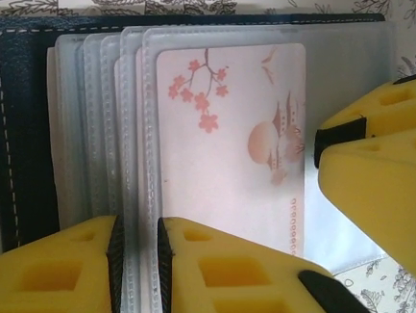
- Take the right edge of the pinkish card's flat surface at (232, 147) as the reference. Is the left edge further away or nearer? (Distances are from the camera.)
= nearer
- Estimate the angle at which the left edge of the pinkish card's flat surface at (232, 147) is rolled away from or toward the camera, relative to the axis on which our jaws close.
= toward by 28 deg
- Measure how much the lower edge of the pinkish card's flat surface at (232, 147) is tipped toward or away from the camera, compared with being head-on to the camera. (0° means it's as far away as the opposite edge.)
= away by 14 deg
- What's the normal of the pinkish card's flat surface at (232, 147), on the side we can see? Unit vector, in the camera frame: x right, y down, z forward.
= [0.63, 0.21, -0.75]
